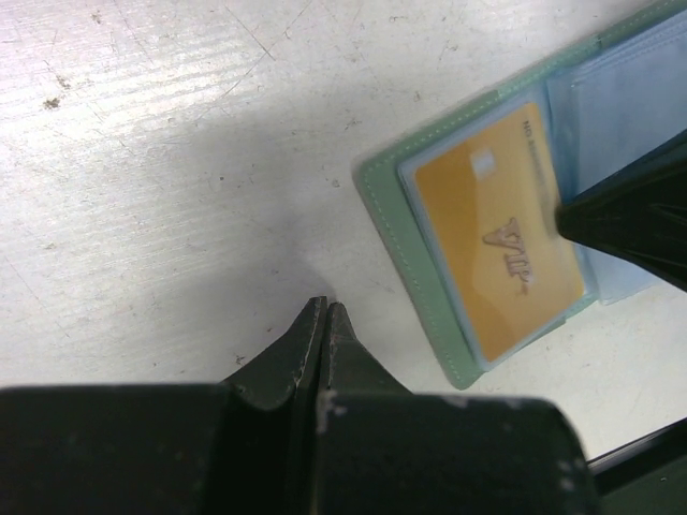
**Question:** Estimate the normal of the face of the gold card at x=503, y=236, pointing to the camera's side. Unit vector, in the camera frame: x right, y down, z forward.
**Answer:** x=0.26, y=0.24, z=-0.93

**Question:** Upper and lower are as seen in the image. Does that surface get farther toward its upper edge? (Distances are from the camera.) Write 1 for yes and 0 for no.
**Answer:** 0

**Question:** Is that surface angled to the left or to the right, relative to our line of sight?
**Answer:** To the right.

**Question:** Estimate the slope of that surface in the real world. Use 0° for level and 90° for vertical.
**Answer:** 2 deg.

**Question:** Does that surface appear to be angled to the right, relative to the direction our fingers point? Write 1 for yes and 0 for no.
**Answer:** 1

